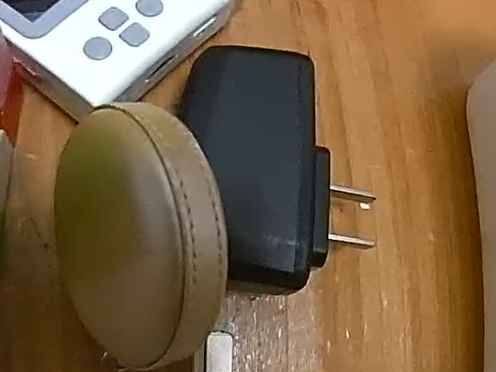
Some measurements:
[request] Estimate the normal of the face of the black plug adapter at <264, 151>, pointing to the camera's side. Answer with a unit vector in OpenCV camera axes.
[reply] [0.22, -0.29, -0.93]
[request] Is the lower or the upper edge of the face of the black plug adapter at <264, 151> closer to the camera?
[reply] Lower
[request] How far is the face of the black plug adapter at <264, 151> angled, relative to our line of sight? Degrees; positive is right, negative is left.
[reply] 16
